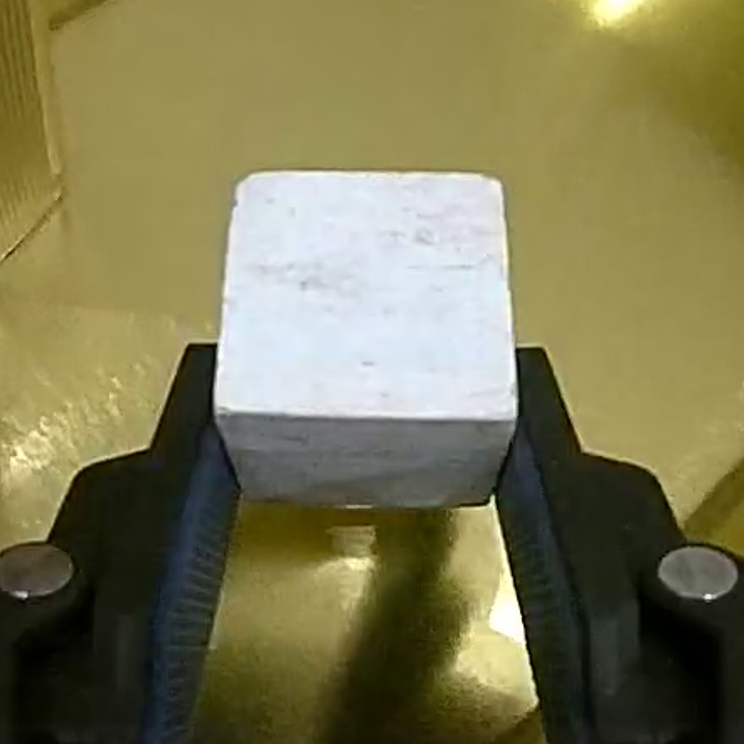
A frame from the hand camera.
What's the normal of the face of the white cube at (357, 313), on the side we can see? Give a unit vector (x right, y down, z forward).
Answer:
[-0.02, -0.38, -0.93]
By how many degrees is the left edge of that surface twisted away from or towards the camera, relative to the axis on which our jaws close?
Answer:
Away from the camera by 1°
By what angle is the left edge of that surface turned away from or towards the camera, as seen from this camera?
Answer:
Away from the camera by 2°
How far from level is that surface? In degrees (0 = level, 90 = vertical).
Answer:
7°
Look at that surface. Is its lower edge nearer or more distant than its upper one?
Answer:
Nearer
